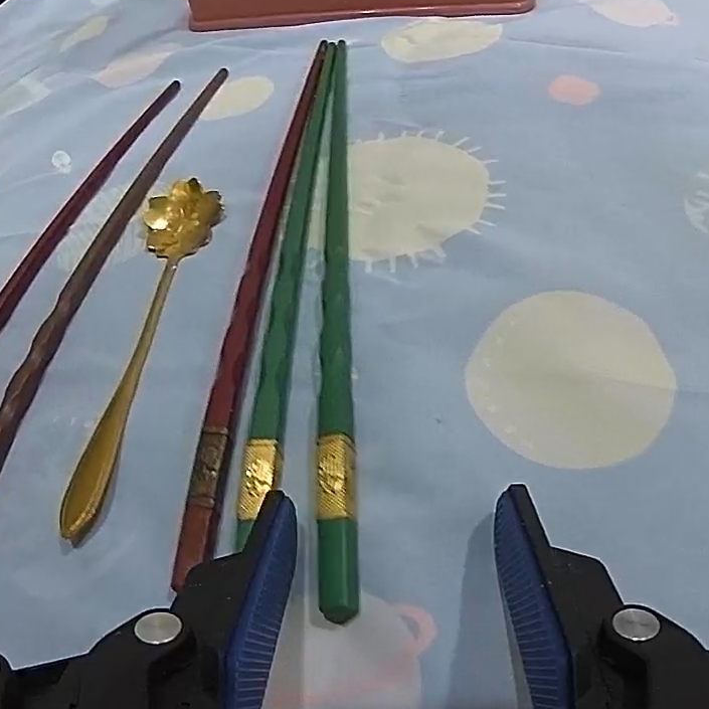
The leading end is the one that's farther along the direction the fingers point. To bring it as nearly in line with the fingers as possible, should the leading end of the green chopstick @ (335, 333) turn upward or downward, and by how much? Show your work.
Ends: upper (341, 42); lower (338, 624)
Axis, lower to upper (right, down, forward): x=-0.02, y=-0.80, z=0.60
Fingers: x=0.07, y=-0.25, z=0.96
Result: Turn it 38 degrees down.
